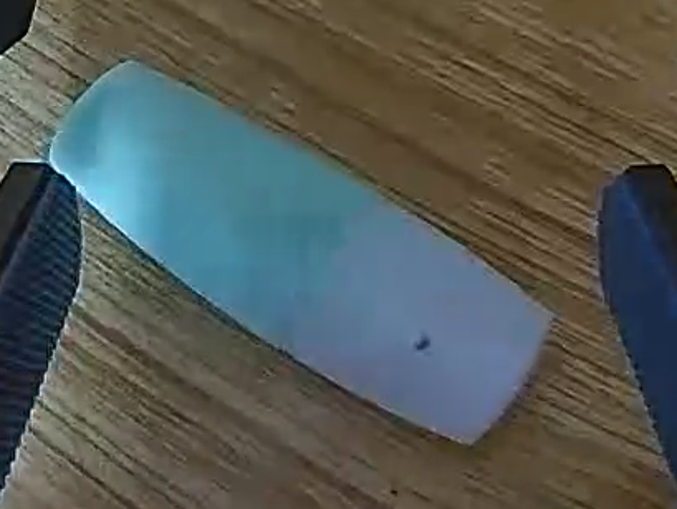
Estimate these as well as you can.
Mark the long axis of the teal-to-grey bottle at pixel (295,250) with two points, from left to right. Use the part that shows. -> (79,91) and (519,397)
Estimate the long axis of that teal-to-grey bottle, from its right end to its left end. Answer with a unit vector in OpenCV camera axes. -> x=-0.81, y=-0.56, z=0.19
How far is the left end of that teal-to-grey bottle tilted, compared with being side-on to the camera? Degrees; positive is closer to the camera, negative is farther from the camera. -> -14
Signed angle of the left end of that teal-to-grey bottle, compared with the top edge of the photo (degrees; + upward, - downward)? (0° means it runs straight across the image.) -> 35
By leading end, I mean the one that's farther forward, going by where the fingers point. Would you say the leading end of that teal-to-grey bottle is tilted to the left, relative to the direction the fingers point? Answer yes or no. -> Yes
